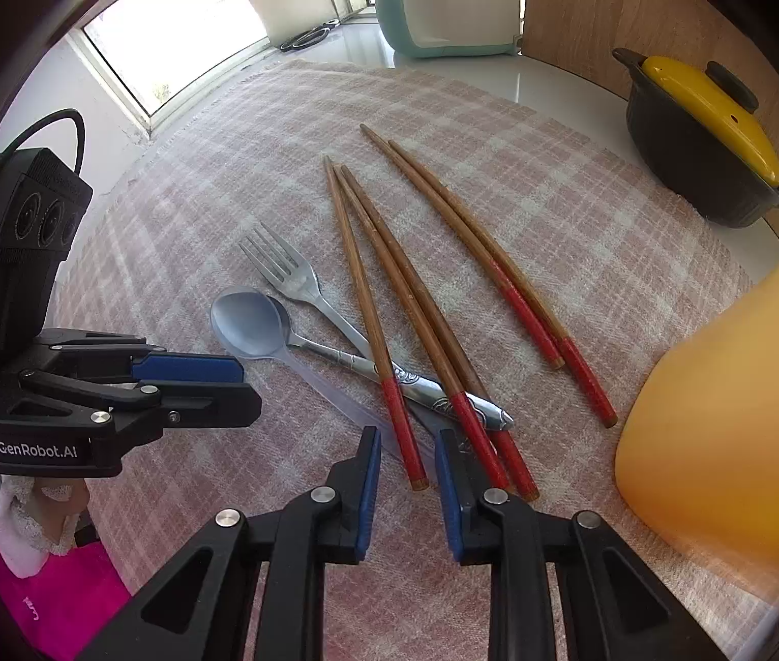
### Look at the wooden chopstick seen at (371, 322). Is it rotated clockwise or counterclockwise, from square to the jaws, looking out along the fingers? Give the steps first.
Ends: upper (326, 155); lower (422, 489)
Axis, lower to upper (right, down, forward): (-0.27, -0.87, 0.42)
Fingers: (0.04, -0.18, 0.98)
Result: CCW

